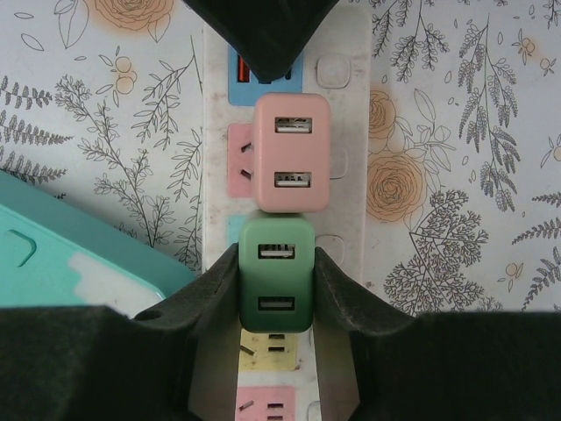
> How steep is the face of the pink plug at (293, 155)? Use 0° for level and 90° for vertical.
1°
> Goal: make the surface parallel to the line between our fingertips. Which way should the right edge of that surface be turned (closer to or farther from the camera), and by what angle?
turn it closer to the camera by 5°
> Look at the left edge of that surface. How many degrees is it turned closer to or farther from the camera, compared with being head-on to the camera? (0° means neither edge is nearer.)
closer by 6°
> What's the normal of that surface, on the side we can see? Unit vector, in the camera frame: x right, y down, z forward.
(0.08, 0.06, -1.00)
